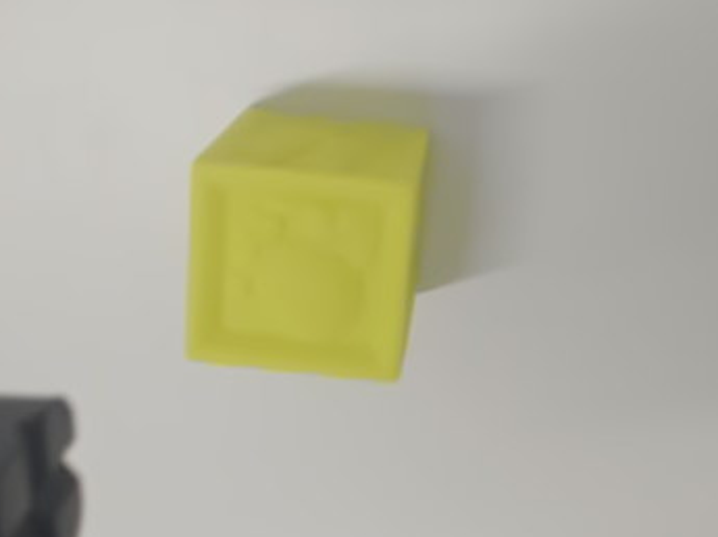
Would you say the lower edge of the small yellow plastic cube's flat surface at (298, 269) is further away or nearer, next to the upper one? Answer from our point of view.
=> Further away
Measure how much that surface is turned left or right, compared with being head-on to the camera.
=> 11 degrees left
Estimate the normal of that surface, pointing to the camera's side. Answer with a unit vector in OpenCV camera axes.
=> x=-0.13, y=0.33, z=-0.94
